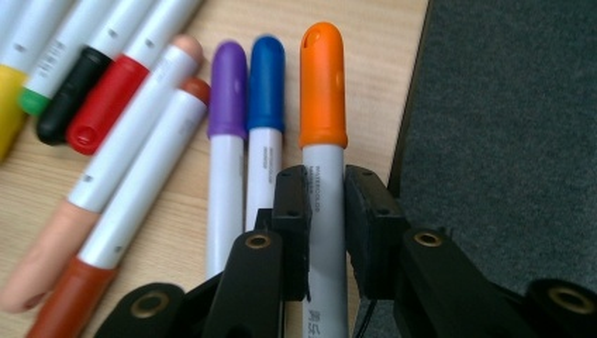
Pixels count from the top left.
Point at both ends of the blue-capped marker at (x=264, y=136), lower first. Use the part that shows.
(x=257, y=230) and (x=270, y=36)
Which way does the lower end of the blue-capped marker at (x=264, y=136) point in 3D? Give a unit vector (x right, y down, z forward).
(-0.04, 0.98, -0.18)
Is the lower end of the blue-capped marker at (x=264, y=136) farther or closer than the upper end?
closer
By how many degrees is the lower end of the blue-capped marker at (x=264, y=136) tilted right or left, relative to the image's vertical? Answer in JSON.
{"direction": "left", "degrees": 4}
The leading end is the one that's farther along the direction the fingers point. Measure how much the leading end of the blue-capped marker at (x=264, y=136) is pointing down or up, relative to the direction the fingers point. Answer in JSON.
{"direction": "up", "degrees": 62}
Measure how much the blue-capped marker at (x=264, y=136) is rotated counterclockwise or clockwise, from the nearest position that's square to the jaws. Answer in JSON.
{"direction": "clockwise", "degrees": 3}
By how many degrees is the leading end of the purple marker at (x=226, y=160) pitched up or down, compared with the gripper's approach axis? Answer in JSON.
{"direction": "up", "degrees": 62}
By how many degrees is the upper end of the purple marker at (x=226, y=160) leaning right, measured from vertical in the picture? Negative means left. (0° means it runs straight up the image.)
3
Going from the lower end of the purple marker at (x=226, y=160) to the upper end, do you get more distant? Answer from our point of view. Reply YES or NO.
YES
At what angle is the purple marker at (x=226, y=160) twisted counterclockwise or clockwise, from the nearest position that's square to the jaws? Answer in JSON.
{"direction": "none", "degrees": 0}
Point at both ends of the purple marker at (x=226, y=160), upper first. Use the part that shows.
(x=232, y=41) and (x=221, y=277)
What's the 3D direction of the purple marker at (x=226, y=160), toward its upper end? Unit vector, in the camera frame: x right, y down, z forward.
(0.01, -0.98, 0.18)
